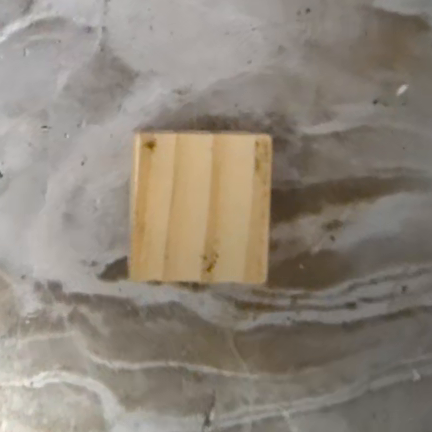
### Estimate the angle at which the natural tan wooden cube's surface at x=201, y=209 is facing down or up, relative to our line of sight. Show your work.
Normal (right, down, forward): [0.15, 0.17, -0.97]
Result: down by 10°

